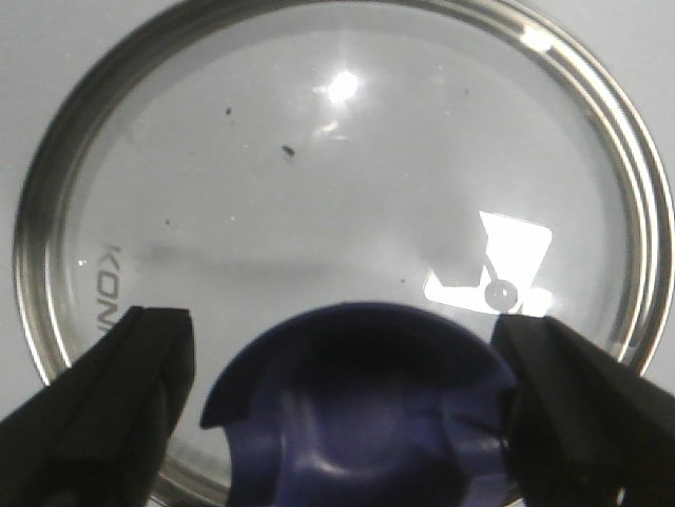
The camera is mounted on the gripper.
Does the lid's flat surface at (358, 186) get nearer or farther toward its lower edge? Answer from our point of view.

Farther.

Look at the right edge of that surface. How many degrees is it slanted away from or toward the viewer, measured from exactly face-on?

4° away.

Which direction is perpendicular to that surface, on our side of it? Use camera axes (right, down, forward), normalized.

[0.03, 0.40, -0.92]

